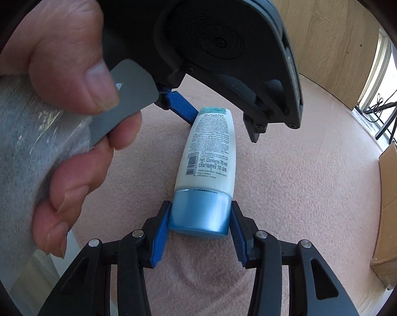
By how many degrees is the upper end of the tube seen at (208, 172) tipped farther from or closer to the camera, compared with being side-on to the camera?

39° farther.

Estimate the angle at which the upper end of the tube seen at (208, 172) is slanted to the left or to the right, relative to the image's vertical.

9° right.

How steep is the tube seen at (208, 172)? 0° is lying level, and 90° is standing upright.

2°.

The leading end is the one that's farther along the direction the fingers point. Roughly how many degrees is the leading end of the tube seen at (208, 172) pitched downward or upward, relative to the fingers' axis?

41° up.

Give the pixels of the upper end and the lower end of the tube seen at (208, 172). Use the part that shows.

(217, 107) and (197, 236)

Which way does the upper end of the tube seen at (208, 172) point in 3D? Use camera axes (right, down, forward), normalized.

[0.16, -0.79, 0.59]

